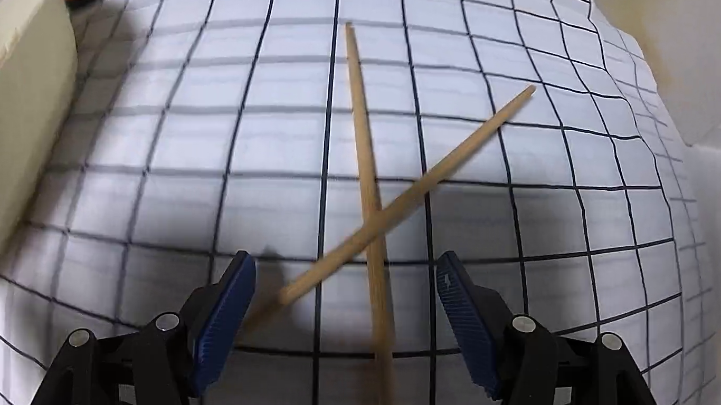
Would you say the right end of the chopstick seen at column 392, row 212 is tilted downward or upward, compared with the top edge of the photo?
Up
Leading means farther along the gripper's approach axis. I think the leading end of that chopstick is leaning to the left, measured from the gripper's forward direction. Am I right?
No
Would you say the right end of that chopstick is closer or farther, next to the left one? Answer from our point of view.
Farther
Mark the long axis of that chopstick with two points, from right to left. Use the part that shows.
column 534, row 86 and column 242, row 329
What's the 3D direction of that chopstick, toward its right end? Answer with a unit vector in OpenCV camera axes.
[0.75, -0.58, 0.31]
